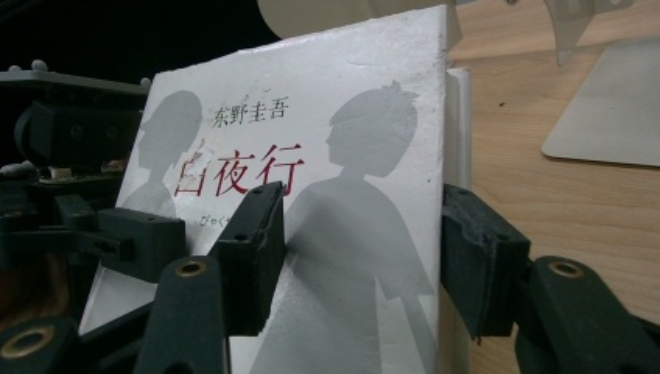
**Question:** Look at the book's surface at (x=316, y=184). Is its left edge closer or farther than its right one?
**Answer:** Farther.

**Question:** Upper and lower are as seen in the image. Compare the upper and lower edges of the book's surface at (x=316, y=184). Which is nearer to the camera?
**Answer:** The lower edge.

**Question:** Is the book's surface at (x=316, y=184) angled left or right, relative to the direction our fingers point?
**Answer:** Left.

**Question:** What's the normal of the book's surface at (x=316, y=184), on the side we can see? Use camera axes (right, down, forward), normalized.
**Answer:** [-0.41, -0.31, -0.86]

